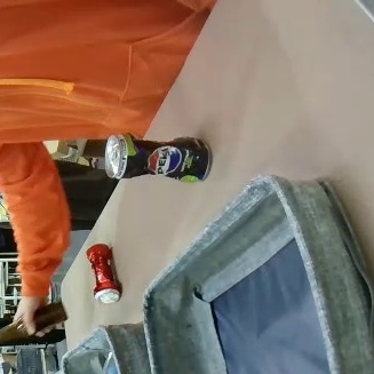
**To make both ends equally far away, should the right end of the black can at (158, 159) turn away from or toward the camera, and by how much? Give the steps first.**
Ends: right (211, 163); left (106, 156)
Axis, left to right (right, down, forward): (0.85, 0.03, 0.53)
Result: turn it toward the camera by 29°

